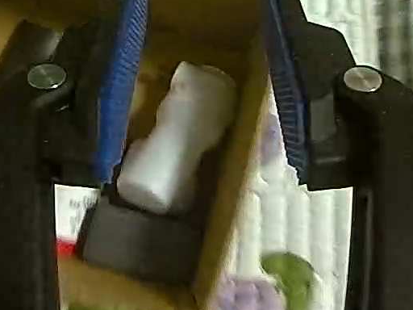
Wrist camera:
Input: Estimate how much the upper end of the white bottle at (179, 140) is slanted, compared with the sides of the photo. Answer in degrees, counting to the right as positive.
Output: 29
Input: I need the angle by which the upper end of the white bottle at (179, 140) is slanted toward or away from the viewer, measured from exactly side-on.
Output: 20° away from the viewer
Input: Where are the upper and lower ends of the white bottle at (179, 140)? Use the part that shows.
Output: (218, 69) and (139, 209)
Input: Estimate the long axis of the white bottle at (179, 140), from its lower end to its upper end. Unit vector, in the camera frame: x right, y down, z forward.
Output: [0.41, -0.85, 0.34]
